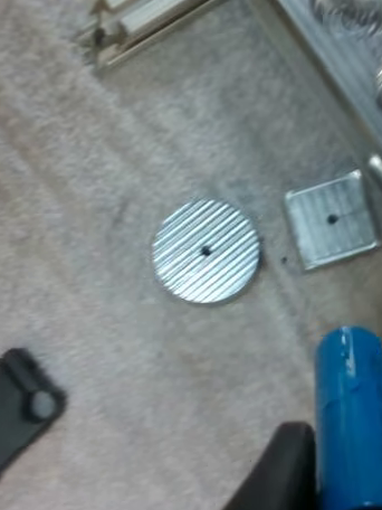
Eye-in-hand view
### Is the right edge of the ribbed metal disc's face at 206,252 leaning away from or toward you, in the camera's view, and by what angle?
Toward me by 6°.

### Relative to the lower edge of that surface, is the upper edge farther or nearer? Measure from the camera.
Farther.

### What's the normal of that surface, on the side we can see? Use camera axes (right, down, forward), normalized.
(-0.12, -0.16, -0.98)

